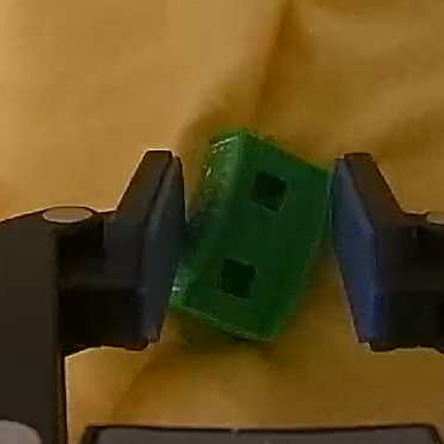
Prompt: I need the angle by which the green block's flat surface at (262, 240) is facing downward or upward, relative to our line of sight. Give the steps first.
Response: Normal (right, down, forward): [0.36, 0.02, -0.93]
Result: down by 2°

